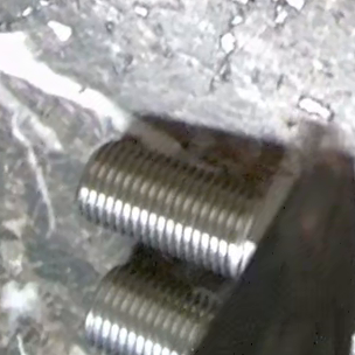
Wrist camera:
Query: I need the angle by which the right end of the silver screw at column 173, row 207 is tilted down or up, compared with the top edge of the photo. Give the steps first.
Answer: Ends: right column 257, row 247; left column 86, row 166
Result: 25° down
